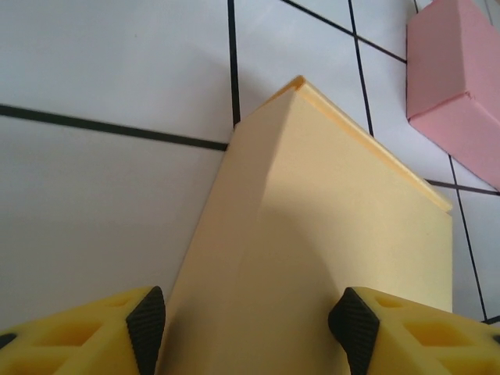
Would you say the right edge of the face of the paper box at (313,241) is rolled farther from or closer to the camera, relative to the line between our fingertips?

farther

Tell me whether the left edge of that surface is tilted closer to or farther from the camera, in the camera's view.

closer

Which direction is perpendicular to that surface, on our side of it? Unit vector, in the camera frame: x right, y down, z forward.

[0.54, -0.20, -0.82]

